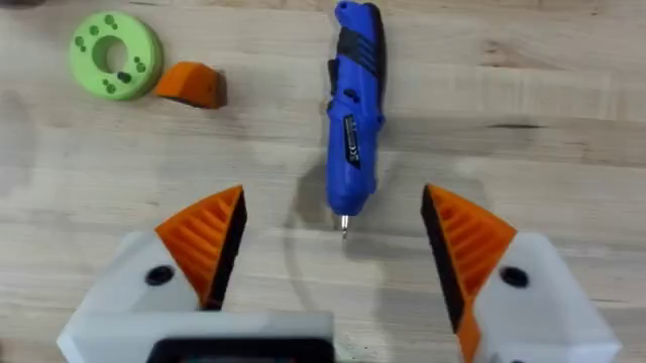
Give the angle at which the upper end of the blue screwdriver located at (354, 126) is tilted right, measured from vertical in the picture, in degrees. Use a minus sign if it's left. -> 5
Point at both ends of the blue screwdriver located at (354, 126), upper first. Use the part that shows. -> (364, 2) and (344, 239)
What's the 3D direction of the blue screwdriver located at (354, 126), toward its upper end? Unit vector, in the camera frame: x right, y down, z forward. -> [0.08, -1.00, -0.03]
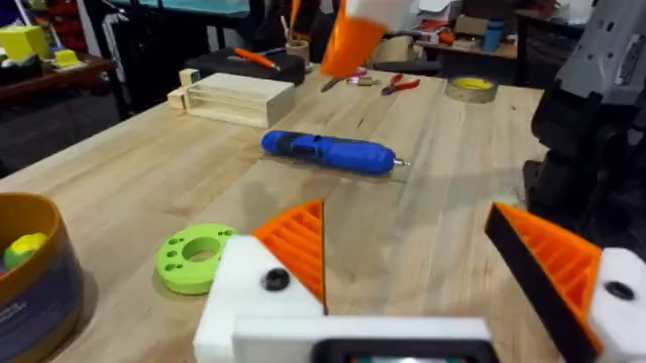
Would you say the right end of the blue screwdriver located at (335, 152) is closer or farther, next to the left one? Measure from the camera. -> Closer.
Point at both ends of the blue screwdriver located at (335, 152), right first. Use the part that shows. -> (409, 165) and (262, 139)
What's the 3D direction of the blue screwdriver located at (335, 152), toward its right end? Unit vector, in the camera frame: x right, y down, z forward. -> [0.92, 0.19, -0.34]
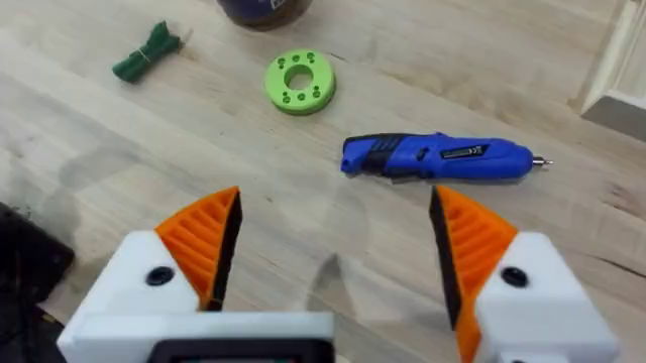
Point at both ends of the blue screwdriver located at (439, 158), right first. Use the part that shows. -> (552, 164) and (342, 152)
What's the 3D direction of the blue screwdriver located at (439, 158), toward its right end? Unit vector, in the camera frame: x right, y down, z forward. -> [0.98, 0.07, -0.19]
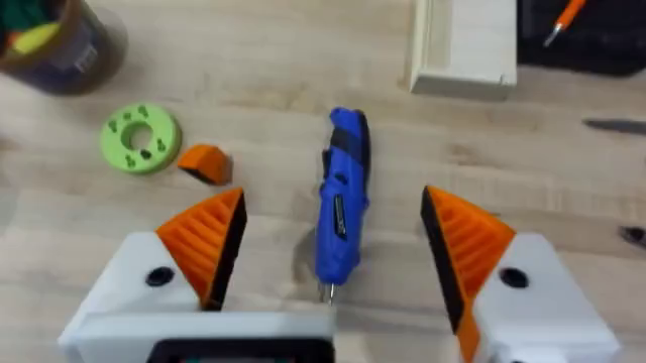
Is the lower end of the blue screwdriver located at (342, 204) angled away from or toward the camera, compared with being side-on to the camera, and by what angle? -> 13 degrees toward.
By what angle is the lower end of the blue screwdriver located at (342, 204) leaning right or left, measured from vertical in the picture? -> 6 degrees left.
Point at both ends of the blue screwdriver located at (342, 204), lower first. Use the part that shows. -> (332, 303) and (351, 109)
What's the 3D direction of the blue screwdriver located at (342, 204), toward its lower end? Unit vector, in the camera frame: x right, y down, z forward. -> [-0.11, 0.96, -0.27]
